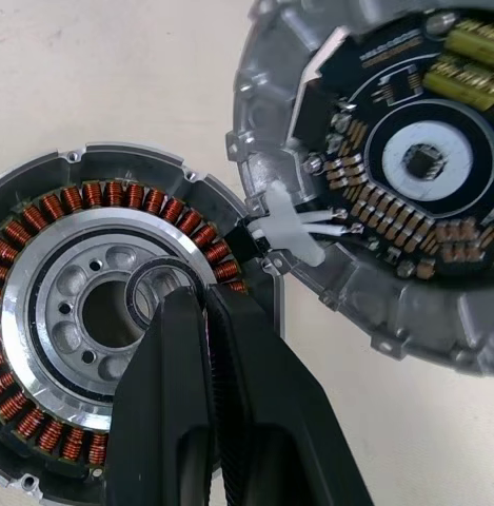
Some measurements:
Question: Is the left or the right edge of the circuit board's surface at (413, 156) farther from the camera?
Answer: The left edge

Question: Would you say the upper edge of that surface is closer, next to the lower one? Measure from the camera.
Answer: Yes

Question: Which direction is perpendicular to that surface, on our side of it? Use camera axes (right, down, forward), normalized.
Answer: (-0.56, 0.40, -0.73)

